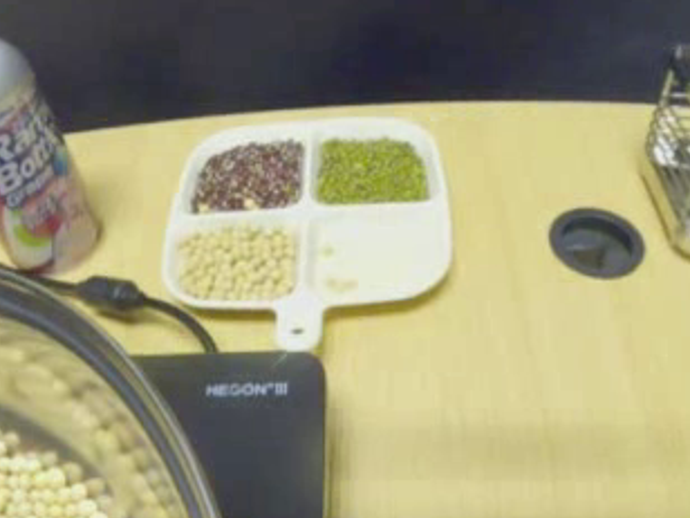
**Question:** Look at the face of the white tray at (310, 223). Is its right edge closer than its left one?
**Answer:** yes

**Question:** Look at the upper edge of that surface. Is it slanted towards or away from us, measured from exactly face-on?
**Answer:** away from us

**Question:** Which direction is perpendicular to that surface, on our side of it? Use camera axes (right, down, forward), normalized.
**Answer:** [-0.12, -0.67, -0.73]

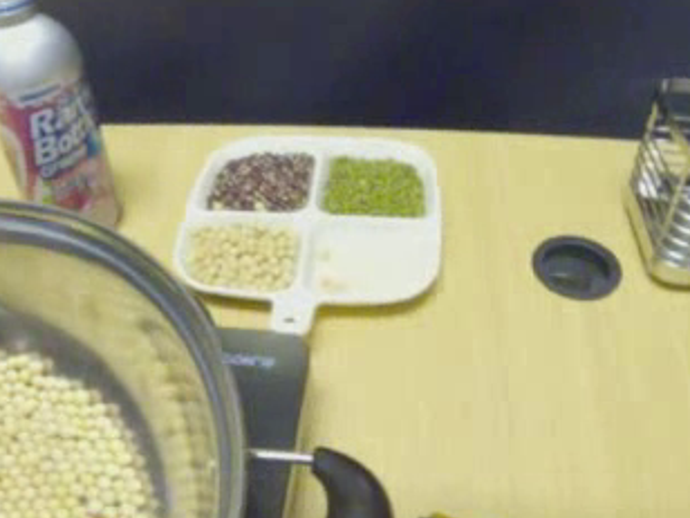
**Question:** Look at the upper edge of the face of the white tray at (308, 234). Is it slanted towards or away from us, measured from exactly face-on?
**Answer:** away from us

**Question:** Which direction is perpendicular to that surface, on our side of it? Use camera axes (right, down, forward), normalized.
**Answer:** [-0.05, -0.71, -0.70]

